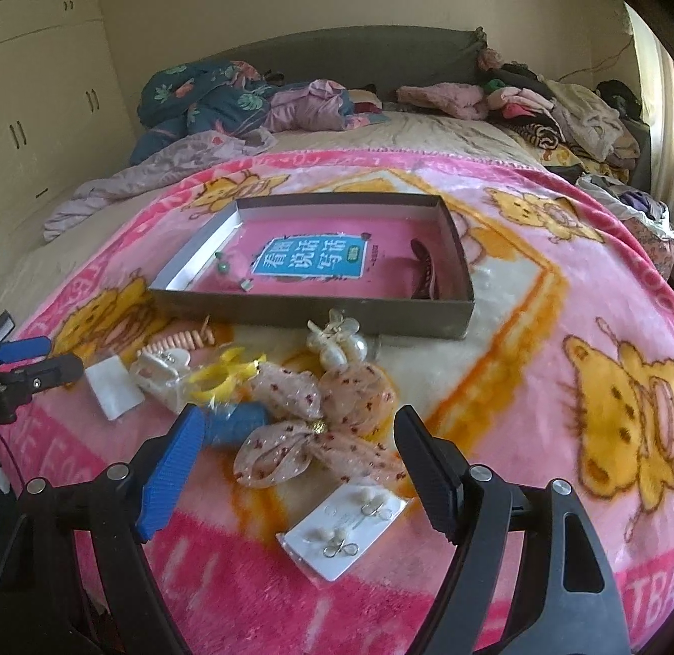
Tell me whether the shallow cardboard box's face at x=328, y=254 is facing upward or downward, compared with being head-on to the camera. Upward.
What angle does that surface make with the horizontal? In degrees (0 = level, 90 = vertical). 1 deg.
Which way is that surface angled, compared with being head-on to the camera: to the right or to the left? To the left.
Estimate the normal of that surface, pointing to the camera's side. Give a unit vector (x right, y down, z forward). (-0.07, -0.70, -0.71)
